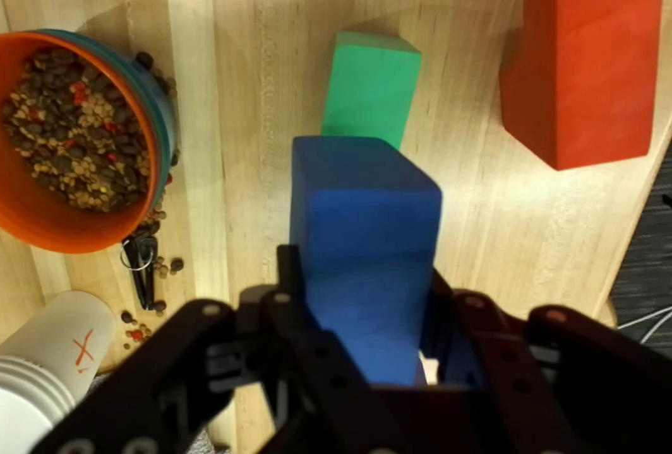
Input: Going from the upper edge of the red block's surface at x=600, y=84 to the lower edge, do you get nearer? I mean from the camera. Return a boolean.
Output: false
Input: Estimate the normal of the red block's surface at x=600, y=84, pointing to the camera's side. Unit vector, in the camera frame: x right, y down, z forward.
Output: x=0.00, y=0.43, z=-0.90
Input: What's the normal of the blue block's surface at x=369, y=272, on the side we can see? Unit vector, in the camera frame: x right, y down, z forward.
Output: x=0.11, y=0.38, z=-0.92
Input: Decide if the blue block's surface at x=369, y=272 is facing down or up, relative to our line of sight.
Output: down
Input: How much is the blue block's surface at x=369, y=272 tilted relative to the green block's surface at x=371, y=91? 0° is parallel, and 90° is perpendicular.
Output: 8°
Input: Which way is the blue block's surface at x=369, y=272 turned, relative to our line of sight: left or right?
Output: right
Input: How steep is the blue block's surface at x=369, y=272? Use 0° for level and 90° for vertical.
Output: 9°
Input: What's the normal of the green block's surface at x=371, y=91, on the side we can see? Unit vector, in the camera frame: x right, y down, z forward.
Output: x=-0.02, y=0.43, z=-0.90
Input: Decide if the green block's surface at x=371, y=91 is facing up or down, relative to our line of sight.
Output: down
